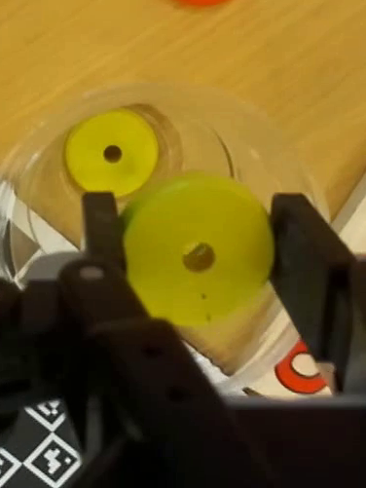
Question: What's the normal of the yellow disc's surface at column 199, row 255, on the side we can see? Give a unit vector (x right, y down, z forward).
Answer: (0.15, 0.32, -0.94)

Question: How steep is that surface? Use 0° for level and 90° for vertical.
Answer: 3 degrees

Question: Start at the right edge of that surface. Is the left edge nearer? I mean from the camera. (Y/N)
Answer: Y

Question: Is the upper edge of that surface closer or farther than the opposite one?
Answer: closer

